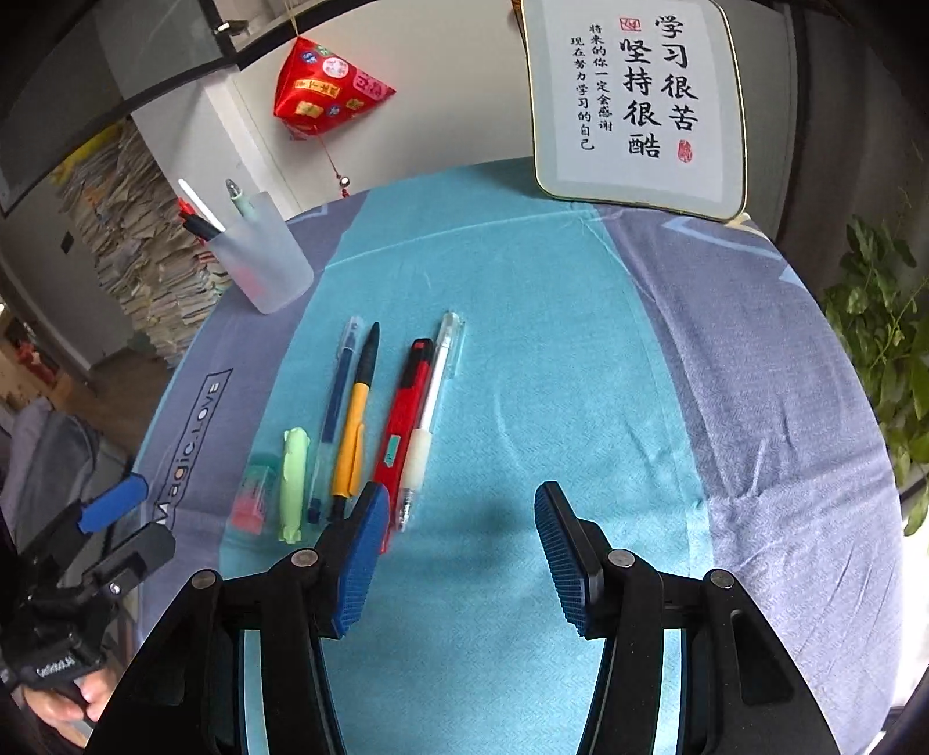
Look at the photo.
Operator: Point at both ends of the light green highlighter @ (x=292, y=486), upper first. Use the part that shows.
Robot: (x=298, y=426) and (x=290, y=545)
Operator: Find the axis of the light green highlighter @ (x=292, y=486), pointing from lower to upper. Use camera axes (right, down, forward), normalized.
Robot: (-0.13, -0.80, 0.58)
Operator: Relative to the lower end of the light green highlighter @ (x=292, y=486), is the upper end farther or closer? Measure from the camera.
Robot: farther
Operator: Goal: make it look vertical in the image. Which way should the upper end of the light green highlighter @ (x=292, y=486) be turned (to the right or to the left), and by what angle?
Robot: turn it 4 deg left
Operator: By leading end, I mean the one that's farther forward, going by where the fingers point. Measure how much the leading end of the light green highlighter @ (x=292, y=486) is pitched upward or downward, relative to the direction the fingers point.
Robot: 42 deg up
